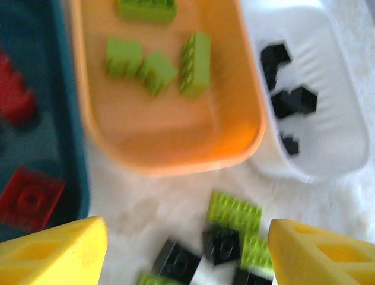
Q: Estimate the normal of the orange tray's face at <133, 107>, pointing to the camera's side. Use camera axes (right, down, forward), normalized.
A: (0.41, -0.22, -0.88)
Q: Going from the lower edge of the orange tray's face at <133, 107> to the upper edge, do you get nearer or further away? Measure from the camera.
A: Further away
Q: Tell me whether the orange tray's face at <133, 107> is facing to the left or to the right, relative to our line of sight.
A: Right
